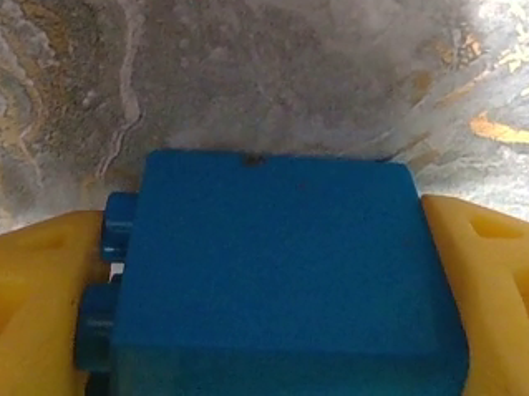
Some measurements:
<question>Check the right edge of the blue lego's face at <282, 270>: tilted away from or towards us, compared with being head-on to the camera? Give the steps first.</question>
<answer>Normal (right, down, forward): (0.10, -0.75, -0.65)
Result: away</answer>
